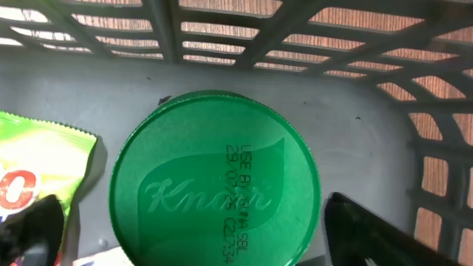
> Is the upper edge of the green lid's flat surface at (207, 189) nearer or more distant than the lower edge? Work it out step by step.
Normal (right, down, forward): (0.13, 0.13, -0.98)
Result: nearer
